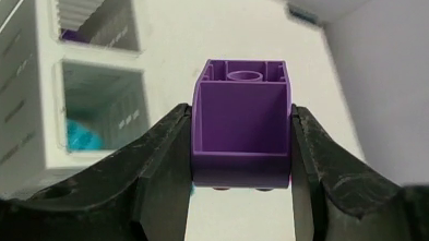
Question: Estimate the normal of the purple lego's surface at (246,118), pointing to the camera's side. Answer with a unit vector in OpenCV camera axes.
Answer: (-0.08, -0.02, -1.00)

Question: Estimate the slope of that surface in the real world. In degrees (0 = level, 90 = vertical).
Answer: 50 deg.

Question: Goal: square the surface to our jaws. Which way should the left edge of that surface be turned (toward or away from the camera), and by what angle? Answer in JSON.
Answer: {"turn": "away", "degrees": 2}

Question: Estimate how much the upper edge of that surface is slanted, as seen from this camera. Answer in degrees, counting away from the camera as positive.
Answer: 1

